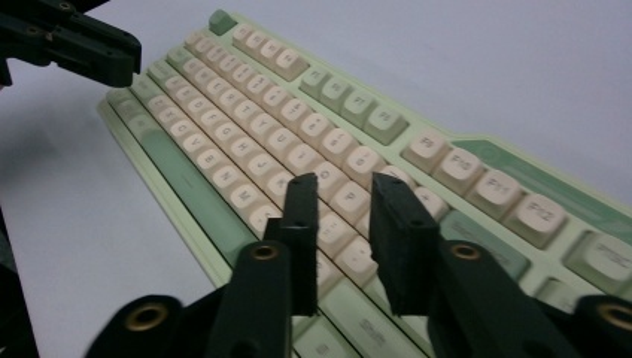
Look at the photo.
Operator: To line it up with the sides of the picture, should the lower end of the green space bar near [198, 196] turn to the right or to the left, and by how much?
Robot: Turn it 38 degrees to the left.
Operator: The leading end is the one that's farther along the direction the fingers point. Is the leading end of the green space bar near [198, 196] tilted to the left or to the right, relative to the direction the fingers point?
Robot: To the left.
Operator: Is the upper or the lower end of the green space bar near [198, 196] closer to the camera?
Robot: The lower end.
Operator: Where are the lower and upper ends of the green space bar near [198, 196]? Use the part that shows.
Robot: [245, 255] and [148, 132]
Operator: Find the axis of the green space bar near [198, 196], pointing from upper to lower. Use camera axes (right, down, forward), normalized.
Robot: (0.65, 0.57, -0.50)
